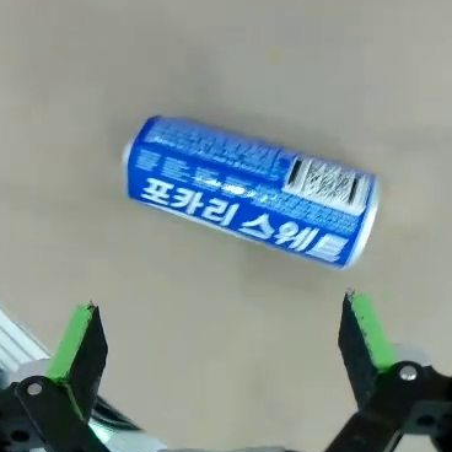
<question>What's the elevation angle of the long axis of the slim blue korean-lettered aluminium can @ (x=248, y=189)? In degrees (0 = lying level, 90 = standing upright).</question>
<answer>0 degrees.</answer>
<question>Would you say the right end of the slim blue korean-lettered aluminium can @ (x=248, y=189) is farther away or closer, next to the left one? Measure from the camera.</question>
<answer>Closer.</answer>
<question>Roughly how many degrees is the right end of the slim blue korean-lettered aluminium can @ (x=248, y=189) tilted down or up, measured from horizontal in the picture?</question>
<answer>Down by 19 degrees.</answer>
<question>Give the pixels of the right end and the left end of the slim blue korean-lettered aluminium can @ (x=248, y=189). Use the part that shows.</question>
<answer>(x=370, y=231) and (x=126, y=147)</answer>
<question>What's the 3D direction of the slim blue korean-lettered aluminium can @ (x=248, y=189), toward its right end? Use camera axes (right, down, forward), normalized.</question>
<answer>x=0.93, y=0.34, z=-0.15</answer>
